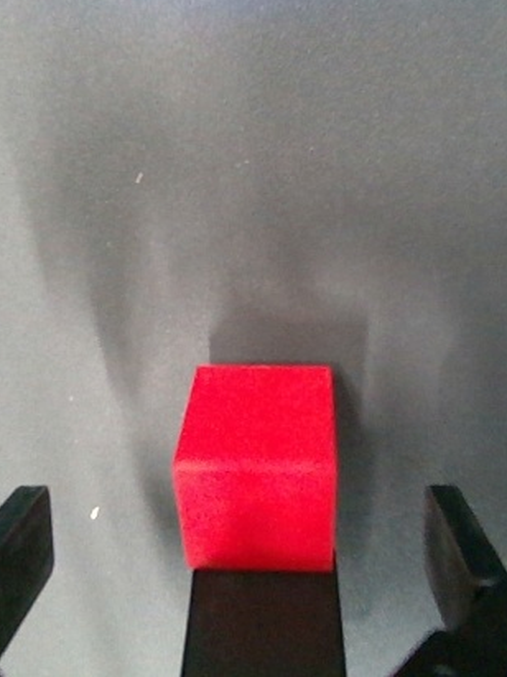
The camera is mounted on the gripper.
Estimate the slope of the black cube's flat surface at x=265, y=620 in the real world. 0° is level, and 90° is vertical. 81 deg
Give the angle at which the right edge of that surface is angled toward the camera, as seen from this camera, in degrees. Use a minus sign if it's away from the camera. -1
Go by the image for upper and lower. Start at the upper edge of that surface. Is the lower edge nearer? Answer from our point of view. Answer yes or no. yes
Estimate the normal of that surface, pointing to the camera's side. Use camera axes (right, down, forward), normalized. (0.01, -0.83, -0.56)
